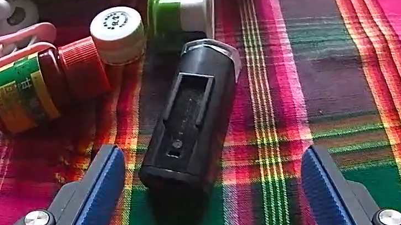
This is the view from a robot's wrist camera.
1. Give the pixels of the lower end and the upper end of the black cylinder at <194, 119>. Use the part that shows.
<169, 196> and <220, 41>
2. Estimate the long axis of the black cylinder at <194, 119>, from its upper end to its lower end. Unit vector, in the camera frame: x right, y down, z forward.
x=-0.28, y=0.86, z=-0.42
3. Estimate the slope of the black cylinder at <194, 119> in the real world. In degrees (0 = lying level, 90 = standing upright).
5 degrees
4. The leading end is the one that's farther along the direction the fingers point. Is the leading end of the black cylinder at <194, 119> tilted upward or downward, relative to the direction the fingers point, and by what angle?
up by 41 degrees
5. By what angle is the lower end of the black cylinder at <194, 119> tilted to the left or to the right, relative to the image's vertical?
left by 18 degrees
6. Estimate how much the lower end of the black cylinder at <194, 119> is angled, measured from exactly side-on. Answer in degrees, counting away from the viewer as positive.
-25
